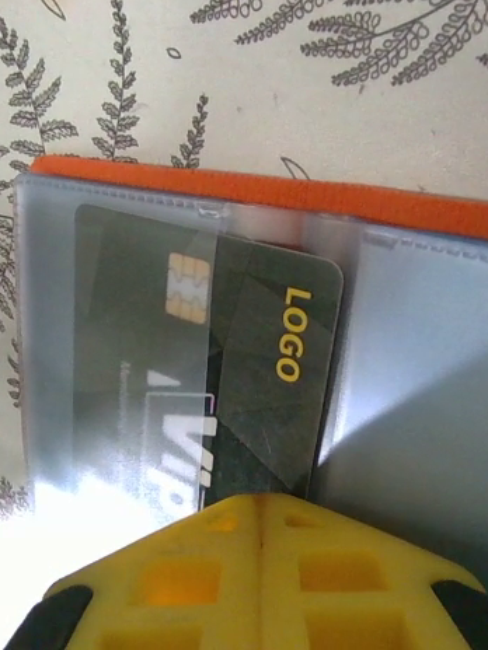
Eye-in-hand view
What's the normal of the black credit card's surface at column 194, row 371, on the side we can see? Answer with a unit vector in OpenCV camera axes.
(-0.54, 0.21, -0.82)
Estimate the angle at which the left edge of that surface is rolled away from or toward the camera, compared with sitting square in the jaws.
Away by 32°.
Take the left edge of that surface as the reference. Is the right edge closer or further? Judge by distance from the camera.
Closer.
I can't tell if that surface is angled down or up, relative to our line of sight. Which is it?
Down.
